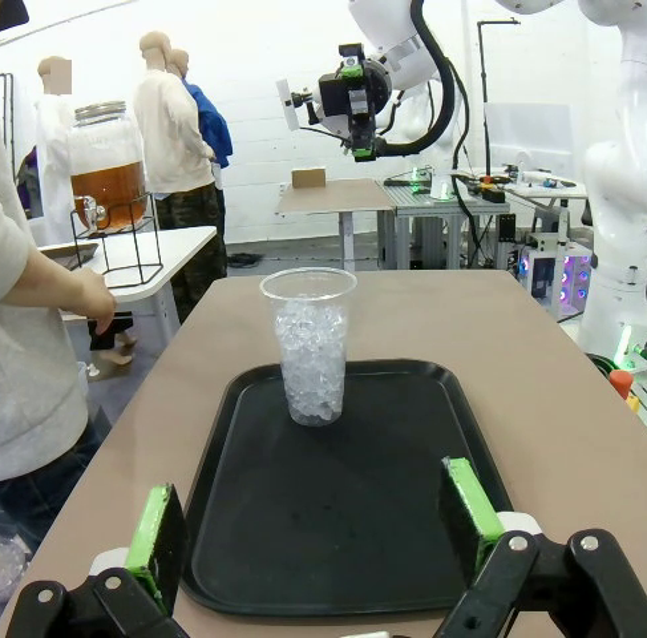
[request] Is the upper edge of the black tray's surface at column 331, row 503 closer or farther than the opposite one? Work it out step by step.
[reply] Normal (right, down, forward): [-0.04, -0.91, -0.41]
Result: Farther.
